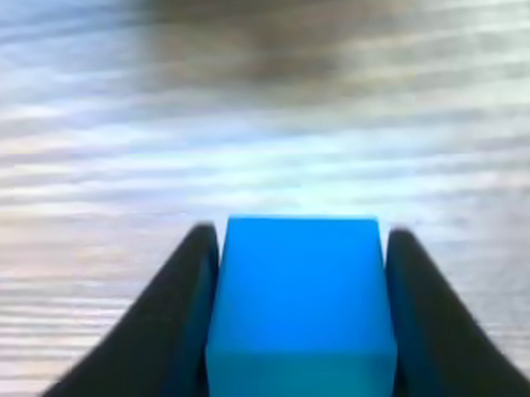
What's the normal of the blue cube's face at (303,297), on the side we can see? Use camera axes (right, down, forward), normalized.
x=-0.02, y=-0.73, z=-0.68
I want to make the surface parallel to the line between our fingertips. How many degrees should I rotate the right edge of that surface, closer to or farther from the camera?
0 degrees
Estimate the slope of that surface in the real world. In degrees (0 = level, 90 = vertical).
86 degrees
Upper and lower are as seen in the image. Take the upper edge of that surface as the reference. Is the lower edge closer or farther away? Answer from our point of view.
closer
